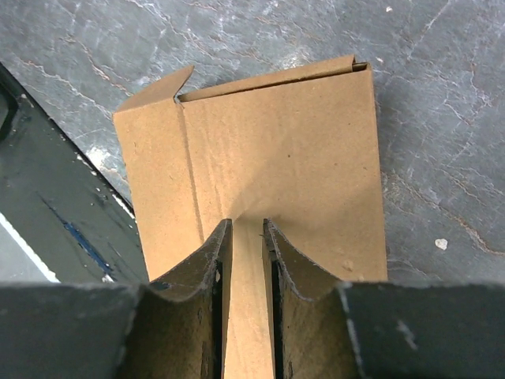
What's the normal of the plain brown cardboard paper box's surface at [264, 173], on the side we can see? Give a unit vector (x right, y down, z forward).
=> x=-0.28, y=0.20, z=-0.94
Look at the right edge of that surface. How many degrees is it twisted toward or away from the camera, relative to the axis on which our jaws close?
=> 17° toward
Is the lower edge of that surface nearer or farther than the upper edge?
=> Farther
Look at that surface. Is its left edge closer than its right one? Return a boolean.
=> False
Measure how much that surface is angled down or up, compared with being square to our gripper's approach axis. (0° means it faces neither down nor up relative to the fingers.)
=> 39° up
